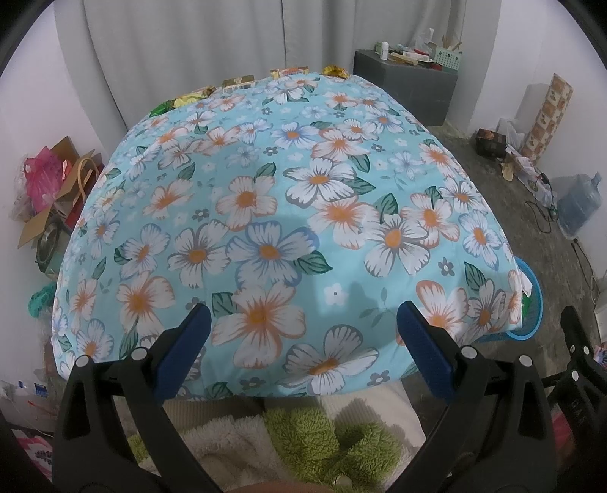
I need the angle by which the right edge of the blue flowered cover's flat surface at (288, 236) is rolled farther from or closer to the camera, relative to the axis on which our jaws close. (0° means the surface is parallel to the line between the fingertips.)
3 degrees closer to the camera
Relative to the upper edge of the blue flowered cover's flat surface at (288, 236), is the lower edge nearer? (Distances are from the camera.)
yes
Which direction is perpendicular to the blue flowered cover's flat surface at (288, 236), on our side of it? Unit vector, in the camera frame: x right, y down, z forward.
(-0.04, -0.53, -0.85)
